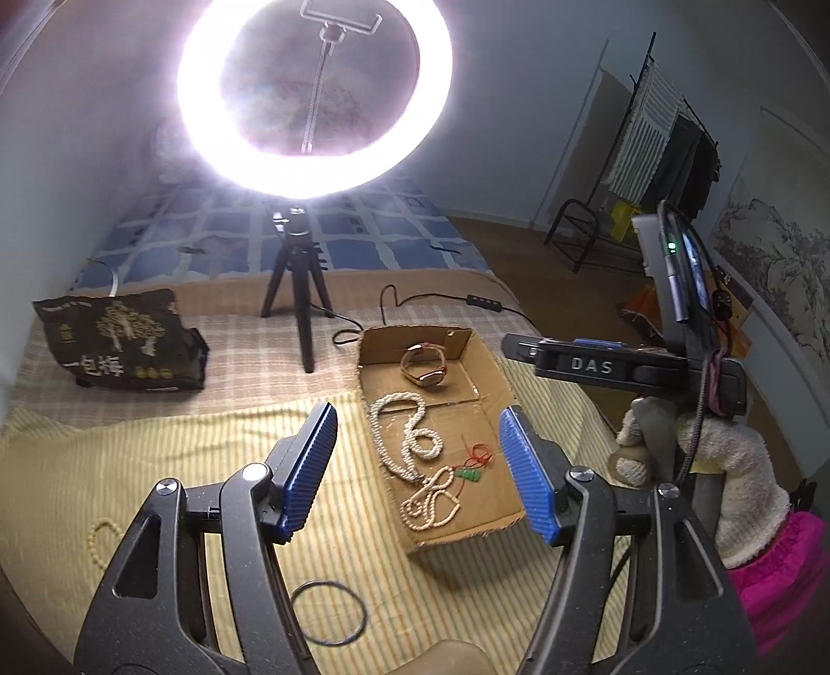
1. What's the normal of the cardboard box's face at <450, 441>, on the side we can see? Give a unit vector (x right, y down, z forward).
x=0.24, y=-0.71, z=-0.66
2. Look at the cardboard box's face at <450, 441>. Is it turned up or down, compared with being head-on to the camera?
Up.
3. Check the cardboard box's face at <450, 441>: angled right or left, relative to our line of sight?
Right.
